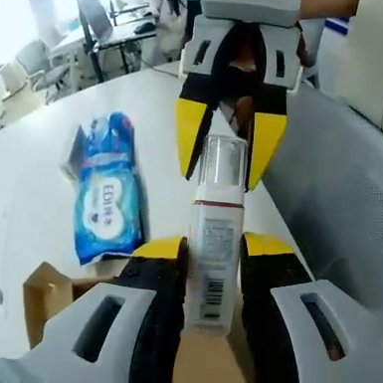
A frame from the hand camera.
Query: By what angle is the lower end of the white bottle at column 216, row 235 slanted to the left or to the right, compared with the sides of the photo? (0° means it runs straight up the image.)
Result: left by 5°
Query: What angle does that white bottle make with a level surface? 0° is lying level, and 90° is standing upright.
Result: 18°
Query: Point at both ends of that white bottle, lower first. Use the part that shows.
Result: column 207, row 332 and column 224, row 135
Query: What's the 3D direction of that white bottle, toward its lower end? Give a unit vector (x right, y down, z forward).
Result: (-0.12, 0.97, -0.21)
